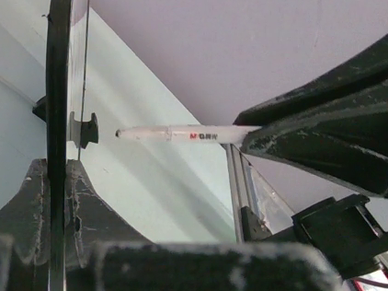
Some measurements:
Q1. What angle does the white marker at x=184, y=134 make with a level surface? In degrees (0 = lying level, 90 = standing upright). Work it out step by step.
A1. Ends: right x=259, y=135; left x=116, y=133
Axis, left to right (right, down, forward): x=0.98, y=0.00, z=0.20
Up: x=0.78, y=-0.54, z=-0.31
Result: 45°

